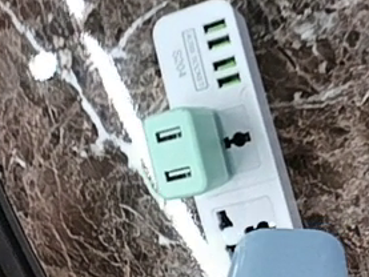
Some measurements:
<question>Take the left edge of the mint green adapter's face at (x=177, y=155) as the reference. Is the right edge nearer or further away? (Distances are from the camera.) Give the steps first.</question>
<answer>Normal (right, down, forward): x=-0.35, y=0.04, z=-0.94
Result: Nearer.</answer>
